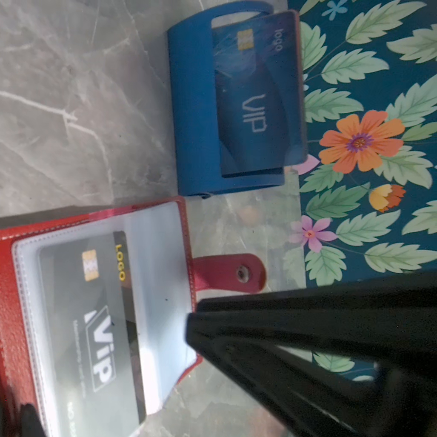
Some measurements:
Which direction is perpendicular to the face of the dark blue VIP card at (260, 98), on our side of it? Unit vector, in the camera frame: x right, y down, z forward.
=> [0.39, -0.05, -0.92]
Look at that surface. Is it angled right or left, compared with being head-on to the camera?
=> right
